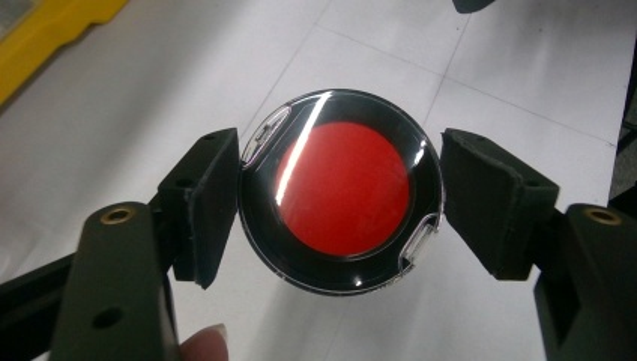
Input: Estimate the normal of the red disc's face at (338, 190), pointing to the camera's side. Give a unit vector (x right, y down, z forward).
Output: [0.02, -0.14, -0.99]
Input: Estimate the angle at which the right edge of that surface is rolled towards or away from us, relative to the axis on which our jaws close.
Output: 1° away
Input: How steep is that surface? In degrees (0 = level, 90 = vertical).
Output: 13°
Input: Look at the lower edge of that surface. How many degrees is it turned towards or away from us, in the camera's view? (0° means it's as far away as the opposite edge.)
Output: 6° towards
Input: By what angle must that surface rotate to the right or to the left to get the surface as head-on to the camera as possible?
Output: turn it 5° left
